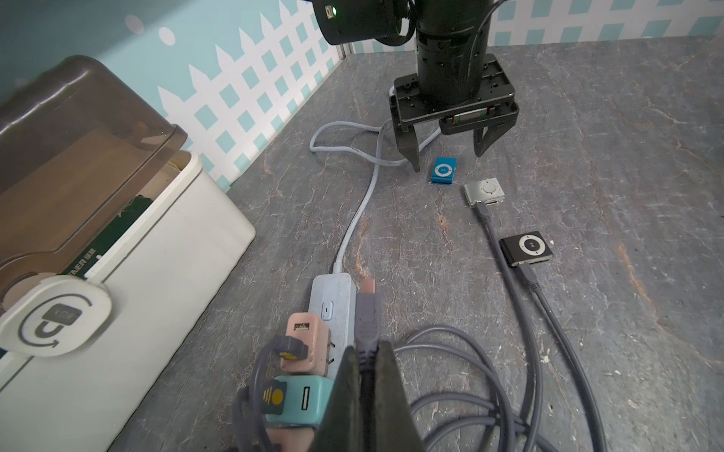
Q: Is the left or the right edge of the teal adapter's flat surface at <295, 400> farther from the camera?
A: the left edge
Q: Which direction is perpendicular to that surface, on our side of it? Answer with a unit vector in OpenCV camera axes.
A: x=-0.09, y=-0.58, z=-0.81
